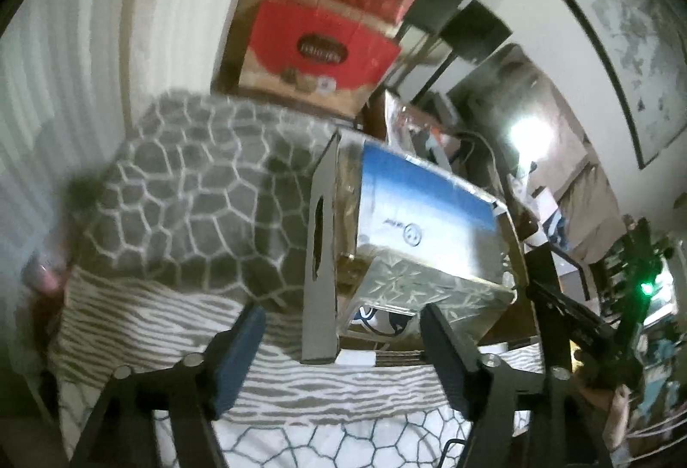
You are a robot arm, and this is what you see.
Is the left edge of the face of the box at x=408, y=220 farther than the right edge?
No.
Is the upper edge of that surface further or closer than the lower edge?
Further.
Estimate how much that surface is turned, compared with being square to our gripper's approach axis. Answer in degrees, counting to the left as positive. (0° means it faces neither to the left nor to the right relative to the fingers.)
-26
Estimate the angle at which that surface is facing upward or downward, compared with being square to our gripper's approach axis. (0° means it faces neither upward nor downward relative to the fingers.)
33° upward.
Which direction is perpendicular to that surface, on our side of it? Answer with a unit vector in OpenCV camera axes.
x=0.41, y=-0.29, z=-0.87
